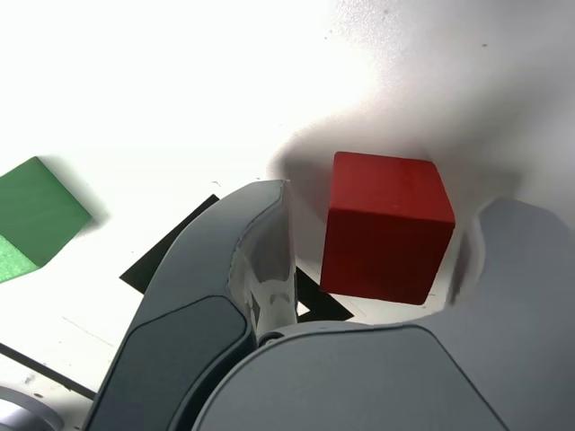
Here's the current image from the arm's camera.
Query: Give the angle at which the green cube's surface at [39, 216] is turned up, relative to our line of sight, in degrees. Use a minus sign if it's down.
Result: 16
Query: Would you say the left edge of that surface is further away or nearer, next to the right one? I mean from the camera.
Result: Nearer
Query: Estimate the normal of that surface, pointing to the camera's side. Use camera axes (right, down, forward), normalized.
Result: x=0.89, y=-0.24, z=-0.38
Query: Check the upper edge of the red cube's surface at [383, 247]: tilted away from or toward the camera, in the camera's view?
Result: Toward
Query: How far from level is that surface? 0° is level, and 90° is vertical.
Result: 3°
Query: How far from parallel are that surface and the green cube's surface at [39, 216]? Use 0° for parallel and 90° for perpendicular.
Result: 88°
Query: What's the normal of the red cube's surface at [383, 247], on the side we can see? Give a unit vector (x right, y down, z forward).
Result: x=-0.16, y=0.54, z=-0.83
